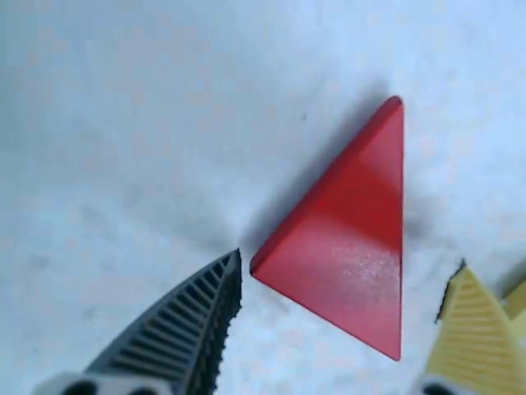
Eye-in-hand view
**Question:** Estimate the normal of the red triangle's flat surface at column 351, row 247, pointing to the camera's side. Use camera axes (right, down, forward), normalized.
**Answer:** [0.03, 0.43, -0.90]

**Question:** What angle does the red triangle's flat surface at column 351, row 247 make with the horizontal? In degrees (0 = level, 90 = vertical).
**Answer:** 2°

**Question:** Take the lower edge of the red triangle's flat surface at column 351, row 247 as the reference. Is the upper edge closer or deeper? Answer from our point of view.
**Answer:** closer

